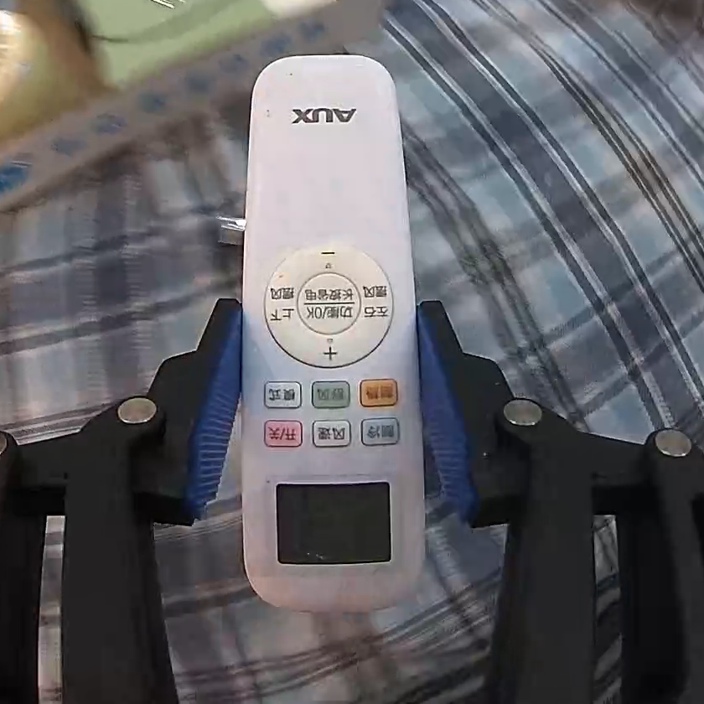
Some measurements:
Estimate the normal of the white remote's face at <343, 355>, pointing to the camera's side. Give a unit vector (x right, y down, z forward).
x=0.04, y=-0.12, z=-0.99
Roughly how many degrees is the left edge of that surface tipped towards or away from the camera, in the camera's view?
1° towards
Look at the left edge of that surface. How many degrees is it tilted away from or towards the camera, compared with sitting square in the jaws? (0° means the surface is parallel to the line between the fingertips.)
1° away
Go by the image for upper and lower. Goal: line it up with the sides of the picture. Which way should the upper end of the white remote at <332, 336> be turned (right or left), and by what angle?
turn it 2° right
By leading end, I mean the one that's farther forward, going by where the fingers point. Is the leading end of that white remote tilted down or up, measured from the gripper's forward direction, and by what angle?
49° up
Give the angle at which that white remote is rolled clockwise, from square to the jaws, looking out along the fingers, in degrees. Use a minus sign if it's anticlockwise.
-2
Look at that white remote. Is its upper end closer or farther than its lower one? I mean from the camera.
farther
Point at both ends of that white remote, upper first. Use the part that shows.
<325, 56> and <339, 611>
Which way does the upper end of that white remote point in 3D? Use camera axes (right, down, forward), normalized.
x=-0.04, y=-0.99, z=0.12
